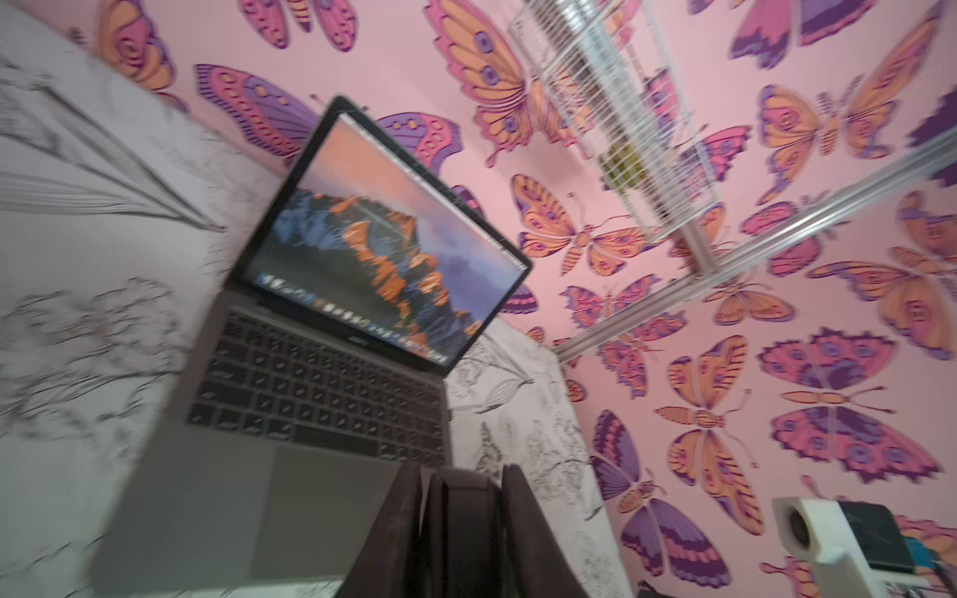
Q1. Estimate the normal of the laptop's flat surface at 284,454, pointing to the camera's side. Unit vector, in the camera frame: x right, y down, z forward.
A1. [0.74, -0.50, -0.45]

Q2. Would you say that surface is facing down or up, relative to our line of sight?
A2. up

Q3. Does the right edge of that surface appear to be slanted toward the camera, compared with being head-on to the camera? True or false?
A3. false

